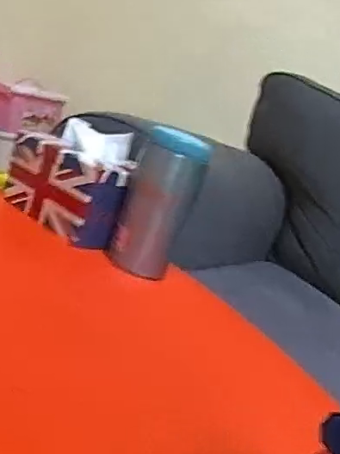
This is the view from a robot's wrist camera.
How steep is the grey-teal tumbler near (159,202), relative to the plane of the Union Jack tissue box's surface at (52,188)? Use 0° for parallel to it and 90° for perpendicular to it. 2°
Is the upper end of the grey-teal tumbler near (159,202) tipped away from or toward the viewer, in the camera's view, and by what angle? 10° toward the viewer
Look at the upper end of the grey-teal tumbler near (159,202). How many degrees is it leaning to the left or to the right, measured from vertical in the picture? 20° to the right
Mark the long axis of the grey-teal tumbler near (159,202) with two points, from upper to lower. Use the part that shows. (185,132) and (132,273)
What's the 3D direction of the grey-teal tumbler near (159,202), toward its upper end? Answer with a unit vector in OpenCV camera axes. x=0.37, y=-0.90, z=-0.21
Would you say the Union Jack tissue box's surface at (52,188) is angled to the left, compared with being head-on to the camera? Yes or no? yes
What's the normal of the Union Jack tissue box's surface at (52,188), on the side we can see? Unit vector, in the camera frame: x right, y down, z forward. x=-0.66, y=-0.07, z=-0.75
